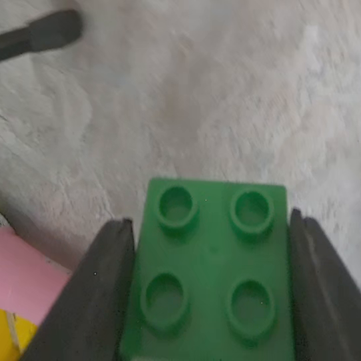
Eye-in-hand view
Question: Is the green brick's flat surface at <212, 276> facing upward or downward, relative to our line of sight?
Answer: upward

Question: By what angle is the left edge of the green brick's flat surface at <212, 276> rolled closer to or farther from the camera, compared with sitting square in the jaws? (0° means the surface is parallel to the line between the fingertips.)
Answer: closer to the camera by 1°

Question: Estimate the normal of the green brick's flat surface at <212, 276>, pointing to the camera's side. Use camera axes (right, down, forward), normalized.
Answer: x=-0.05, y=-0.32, z=-0.95

